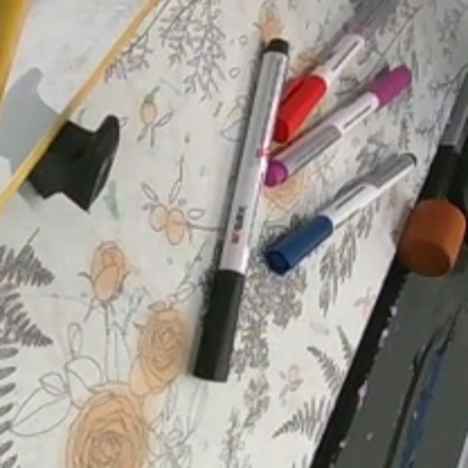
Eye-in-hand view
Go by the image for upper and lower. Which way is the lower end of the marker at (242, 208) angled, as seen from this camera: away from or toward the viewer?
toward
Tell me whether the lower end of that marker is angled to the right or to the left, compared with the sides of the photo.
left
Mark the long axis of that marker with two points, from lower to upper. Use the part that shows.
(208, 379) and (276, 38)
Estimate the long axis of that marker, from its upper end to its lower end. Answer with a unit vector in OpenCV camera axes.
[-0.19, 0.94, -0.30]
